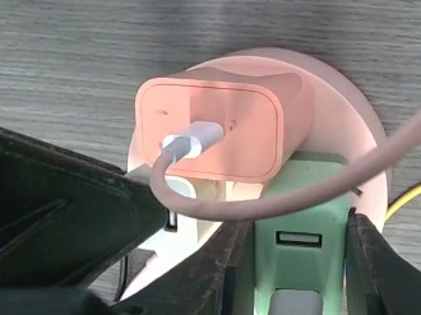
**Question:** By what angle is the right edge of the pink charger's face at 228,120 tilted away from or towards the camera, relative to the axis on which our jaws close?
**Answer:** Towards the camera by 10°.

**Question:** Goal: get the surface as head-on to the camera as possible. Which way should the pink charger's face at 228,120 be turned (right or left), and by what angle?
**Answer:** Turn it right by 19°.

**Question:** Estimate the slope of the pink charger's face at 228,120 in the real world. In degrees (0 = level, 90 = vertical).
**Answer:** 6°.

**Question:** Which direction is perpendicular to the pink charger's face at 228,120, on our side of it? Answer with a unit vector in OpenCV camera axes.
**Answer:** [-0.36, 0.19, -0.91]

